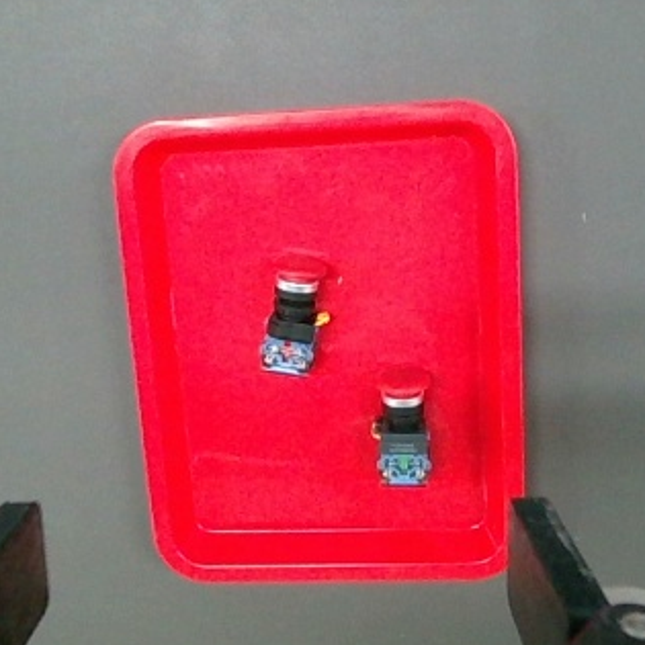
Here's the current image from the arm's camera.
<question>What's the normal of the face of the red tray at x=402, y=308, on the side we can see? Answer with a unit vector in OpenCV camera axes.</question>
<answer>[-0.10, 0.27, -0.96]</answer>
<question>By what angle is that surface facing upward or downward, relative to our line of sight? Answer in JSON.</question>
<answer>{"direction": "down", "degrees": 15}</answer>
